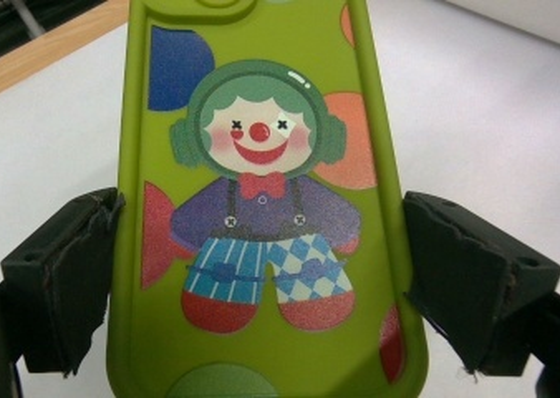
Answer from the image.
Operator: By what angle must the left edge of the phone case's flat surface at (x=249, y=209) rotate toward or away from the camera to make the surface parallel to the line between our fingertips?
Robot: Turn it away from the camera by 2°.
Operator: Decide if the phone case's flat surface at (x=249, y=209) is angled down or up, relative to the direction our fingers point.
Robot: Up.
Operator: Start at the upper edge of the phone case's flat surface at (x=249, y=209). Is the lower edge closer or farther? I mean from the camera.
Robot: Closer.
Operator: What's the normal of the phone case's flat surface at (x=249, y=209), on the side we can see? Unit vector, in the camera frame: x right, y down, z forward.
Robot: x=0.18, y=-0.27, z=-0.94
